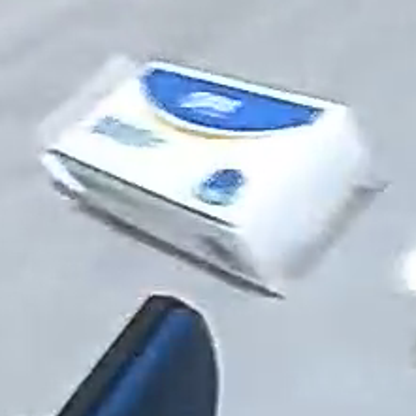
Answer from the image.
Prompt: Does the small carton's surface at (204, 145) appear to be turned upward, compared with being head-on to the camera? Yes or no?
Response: yes

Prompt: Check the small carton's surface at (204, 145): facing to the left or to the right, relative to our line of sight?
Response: left

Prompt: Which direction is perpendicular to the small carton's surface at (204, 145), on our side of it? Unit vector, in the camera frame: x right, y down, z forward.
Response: (-0.46, -0.68, -0.57)

